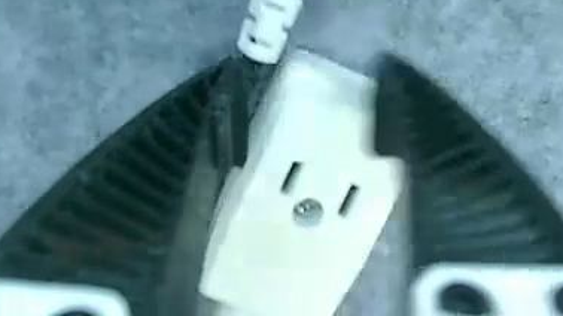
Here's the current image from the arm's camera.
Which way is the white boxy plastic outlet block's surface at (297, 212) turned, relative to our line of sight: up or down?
Down.

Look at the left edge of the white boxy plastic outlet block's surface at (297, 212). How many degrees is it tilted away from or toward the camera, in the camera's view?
Toward the camera by 2 deg.

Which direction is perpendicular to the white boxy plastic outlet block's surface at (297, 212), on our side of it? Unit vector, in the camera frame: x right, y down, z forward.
[0.01, 0.40, -0.92]

